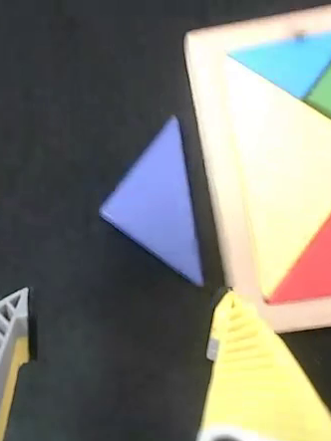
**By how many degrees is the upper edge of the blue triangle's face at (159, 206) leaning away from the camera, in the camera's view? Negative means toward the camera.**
11

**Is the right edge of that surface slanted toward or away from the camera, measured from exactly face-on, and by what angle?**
away by 7°

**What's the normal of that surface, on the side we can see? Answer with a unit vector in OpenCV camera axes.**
(0.14, -0.16, -0.98)

